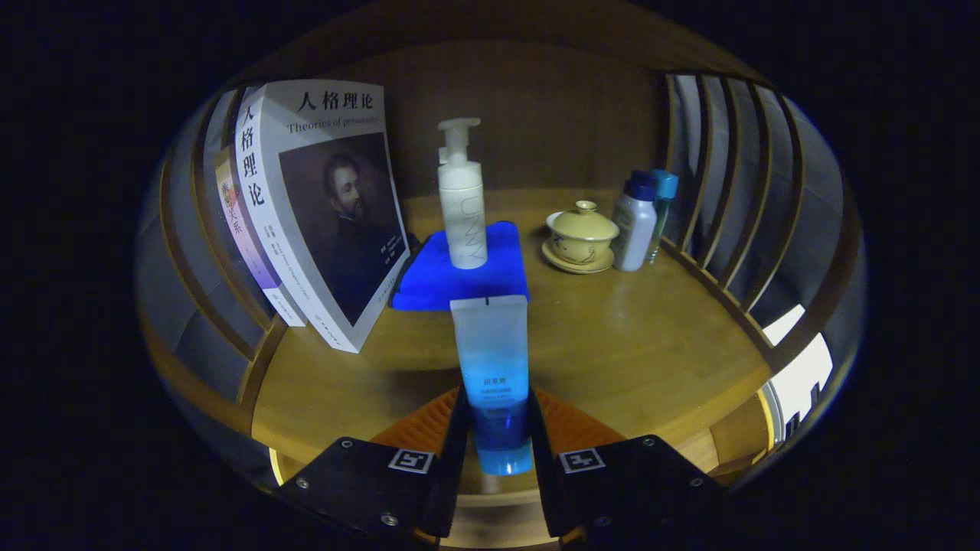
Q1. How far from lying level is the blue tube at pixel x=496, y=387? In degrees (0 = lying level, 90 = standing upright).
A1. 49°

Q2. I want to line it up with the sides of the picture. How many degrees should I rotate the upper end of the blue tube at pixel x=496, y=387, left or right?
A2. Turn it 6° right

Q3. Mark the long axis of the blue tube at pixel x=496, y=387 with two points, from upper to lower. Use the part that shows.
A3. x=487, y=297 and x=506, y=474

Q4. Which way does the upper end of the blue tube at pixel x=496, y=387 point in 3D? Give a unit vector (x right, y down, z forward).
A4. [-0.08, -1.00, 0.04]

